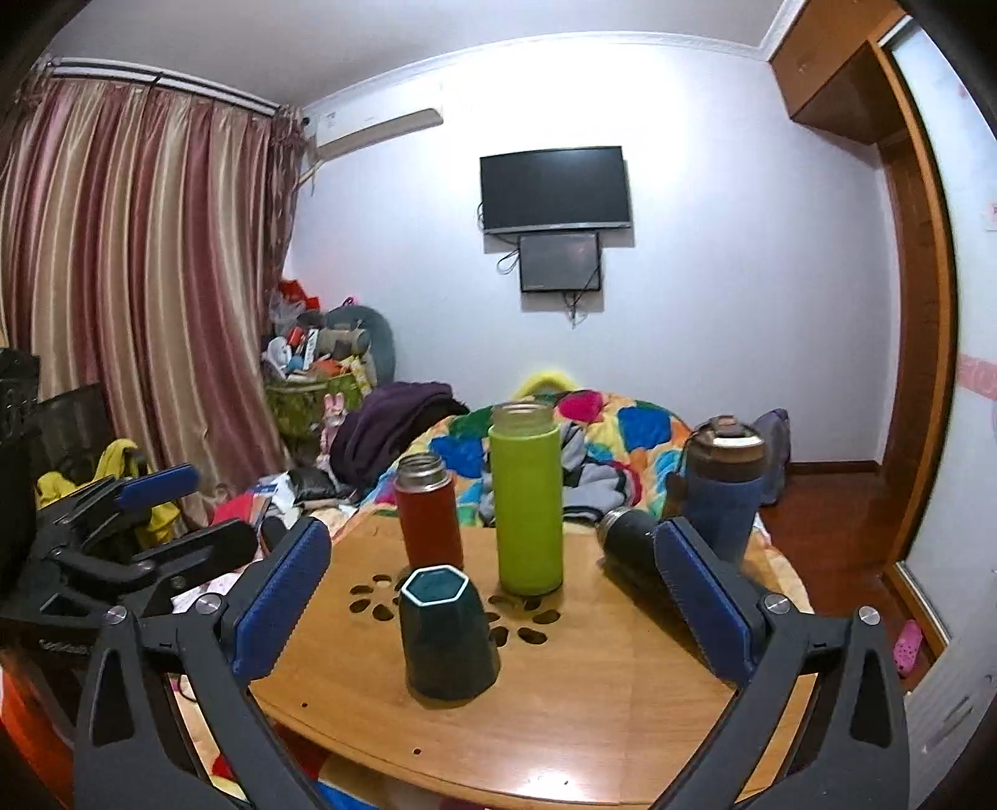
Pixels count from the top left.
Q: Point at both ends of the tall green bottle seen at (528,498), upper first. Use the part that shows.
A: (522,401) and (532,595)
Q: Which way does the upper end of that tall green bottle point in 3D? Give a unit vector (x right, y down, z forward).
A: (-0.08, -0.98, -0.19)
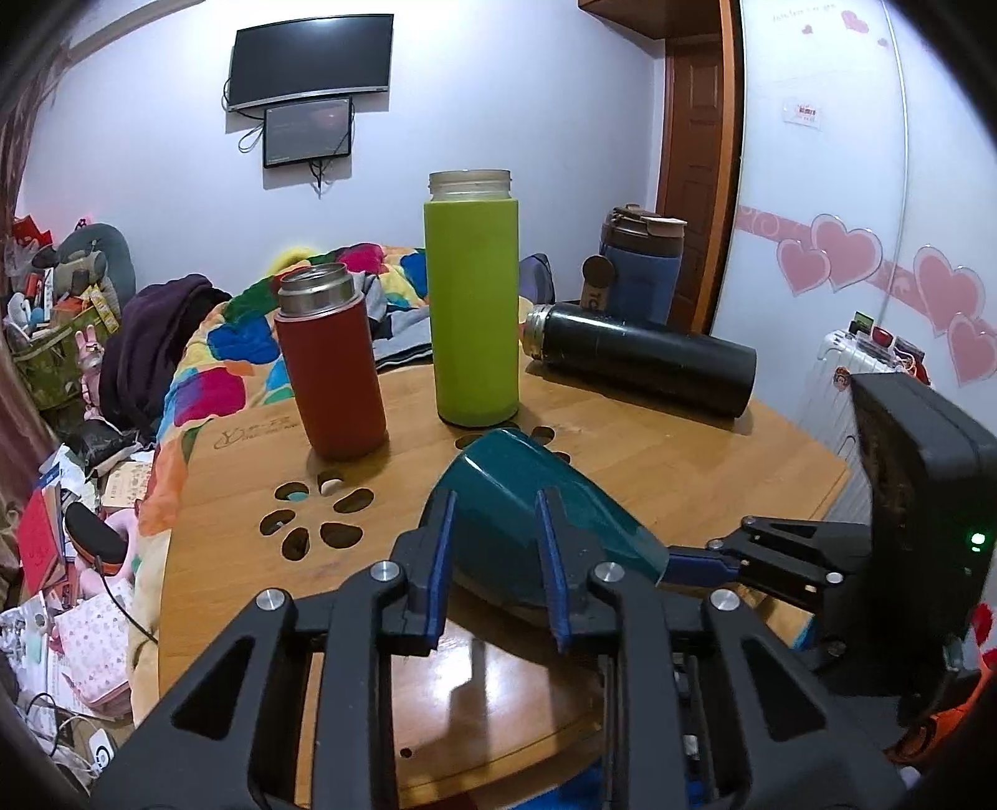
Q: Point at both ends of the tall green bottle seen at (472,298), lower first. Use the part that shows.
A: (478,427) and (468,170)
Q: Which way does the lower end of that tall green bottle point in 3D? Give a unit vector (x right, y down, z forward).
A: (0.02, 0.85, 0.53)
